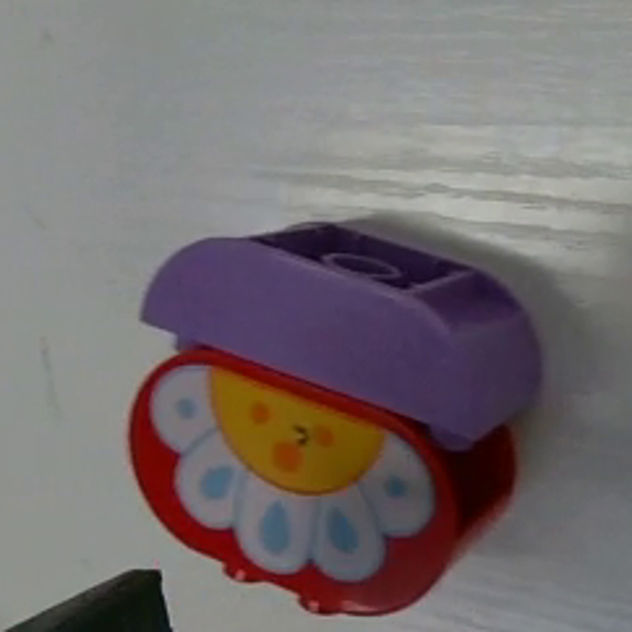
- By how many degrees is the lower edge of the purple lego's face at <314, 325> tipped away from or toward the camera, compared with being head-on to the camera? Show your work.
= Normal (right, down, forward): [-0.50, 0.14, -0.85]
Result: Away by 10°.
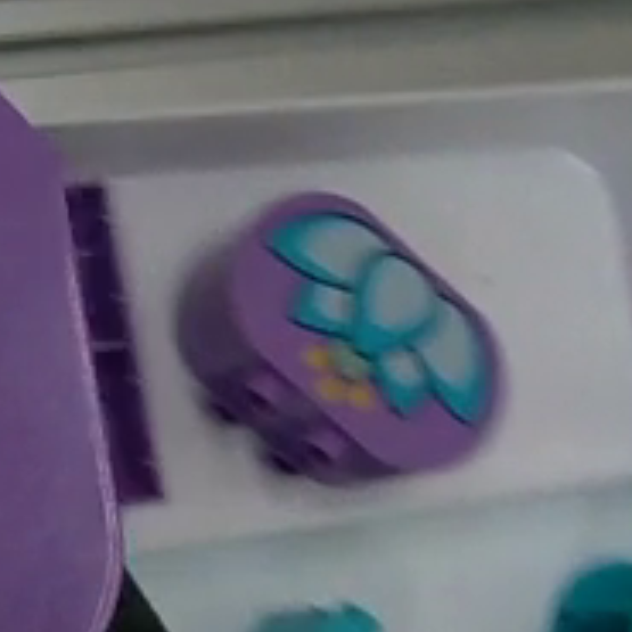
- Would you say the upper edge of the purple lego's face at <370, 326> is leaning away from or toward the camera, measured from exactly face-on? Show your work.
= Normal (right, down, forward): [0.40, -0.22, -0.89]
Result: Away.
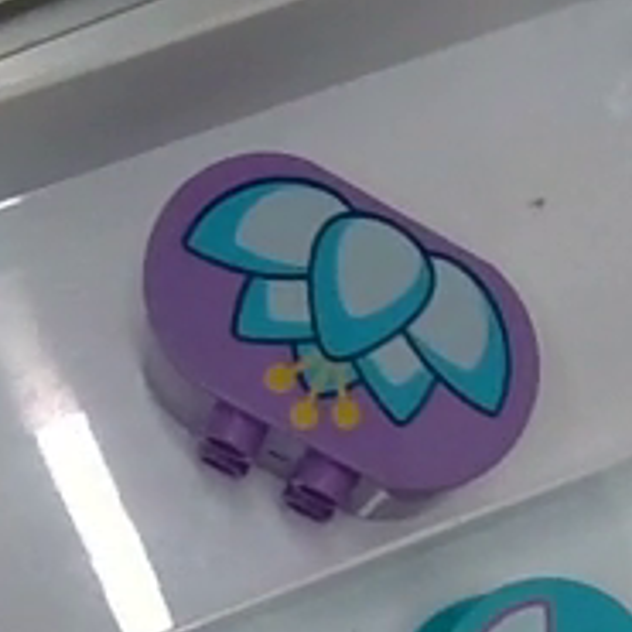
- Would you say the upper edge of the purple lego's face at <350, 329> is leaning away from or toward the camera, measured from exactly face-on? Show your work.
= Normal (right, down, forward): [0.14, -0.26, -0.95]
Result: Away.
